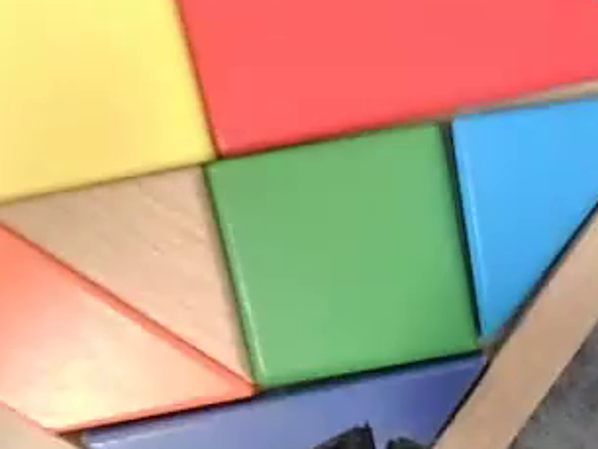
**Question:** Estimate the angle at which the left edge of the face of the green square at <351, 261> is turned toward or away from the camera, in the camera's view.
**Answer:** Away by 5°

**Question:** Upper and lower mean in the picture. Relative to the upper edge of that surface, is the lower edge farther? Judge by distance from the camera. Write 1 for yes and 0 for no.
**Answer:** 1

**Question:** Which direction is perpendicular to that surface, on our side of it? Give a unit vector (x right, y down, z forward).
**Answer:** (-0.14, 0.10, -0.99)

